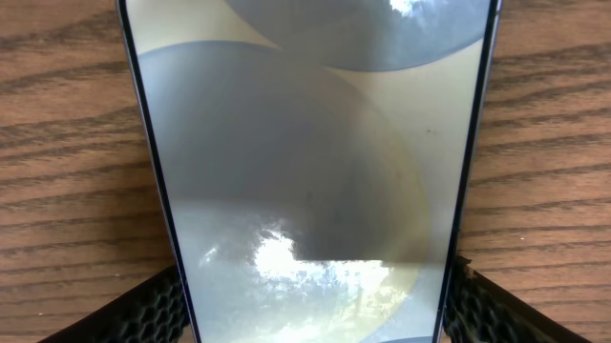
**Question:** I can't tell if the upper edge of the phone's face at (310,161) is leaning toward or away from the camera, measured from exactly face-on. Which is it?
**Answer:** Toward

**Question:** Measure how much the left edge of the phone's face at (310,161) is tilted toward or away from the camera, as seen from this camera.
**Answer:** 1 degree toward

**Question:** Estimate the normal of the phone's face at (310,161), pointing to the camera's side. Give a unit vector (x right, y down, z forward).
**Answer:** (0.01, 0.36, -0.93)

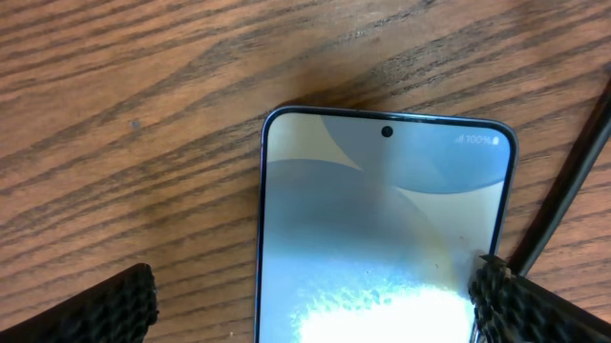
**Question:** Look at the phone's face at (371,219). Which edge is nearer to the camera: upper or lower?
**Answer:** Upper

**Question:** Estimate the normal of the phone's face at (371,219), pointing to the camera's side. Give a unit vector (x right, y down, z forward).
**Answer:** (-0.11, 0.19, -0.98)

